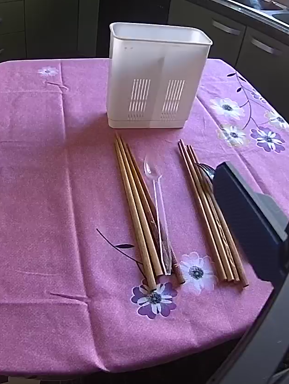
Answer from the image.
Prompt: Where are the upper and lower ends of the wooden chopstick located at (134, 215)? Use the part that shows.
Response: (115, 139) and (152, 289)

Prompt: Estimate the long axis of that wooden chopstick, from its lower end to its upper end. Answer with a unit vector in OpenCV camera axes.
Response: [-0.24, -0.79, 0.56]

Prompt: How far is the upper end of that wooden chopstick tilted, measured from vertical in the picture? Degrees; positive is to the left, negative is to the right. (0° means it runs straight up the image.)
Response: 14

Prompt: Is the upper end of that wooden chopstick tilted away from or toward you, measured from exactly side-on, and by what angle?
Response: 33 degrees away

